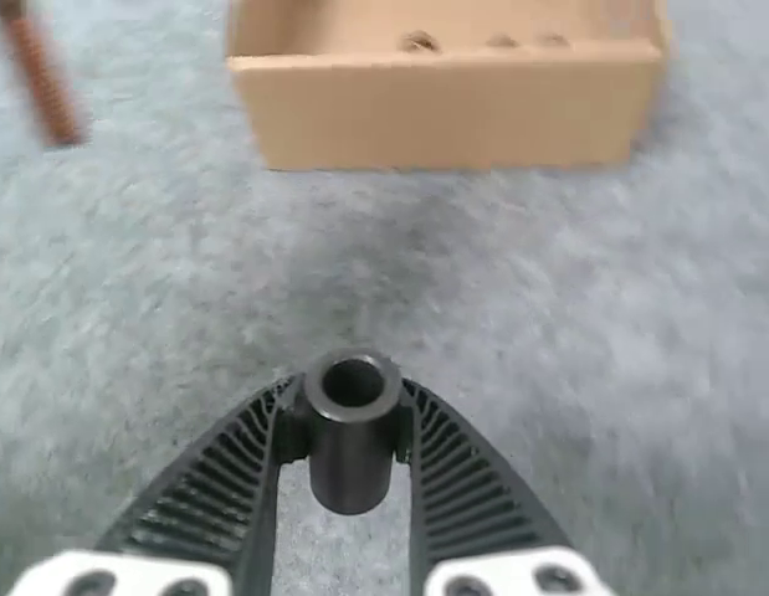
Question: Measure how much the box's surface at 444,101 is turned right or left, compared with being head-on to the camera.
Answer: left by 1 degree

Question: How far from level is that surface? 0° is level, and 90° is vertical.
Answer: 89 degrees

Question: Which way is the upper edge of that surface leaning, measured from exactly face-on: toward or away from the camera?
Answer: toward

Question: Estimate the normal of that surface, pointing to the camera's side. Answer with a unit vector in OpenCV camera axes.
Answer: [-0.08, 0.88, -0.47]

